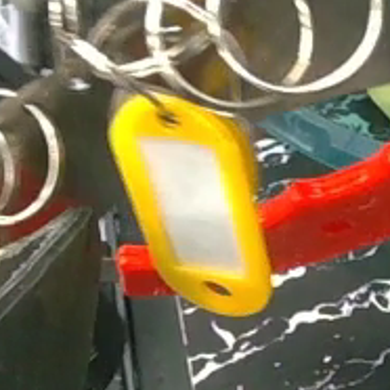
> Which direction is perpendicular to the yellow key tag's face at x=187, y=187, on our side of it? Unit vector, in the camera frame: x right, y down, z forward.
(-0.31, 0.65, -0.69)
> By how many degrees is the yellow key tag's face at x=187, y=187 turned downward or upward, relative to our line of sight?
43 degrees downward.
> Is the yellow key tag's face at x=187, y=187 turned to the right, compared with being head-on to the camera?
No.
